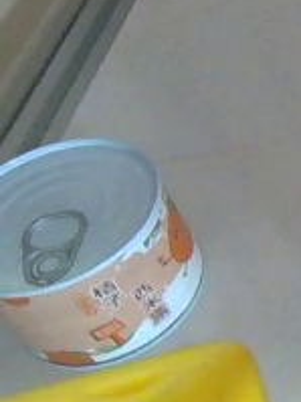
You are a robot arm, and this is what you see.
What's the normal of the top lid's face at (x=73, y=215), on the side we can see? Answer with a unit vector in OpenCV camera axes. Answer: x=-0.32, y=-0.58, z=-0.74
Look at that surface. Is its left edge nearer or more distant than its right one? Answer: more distant
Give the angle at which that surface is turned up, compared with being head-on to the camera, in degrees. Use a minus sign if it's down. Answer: 38
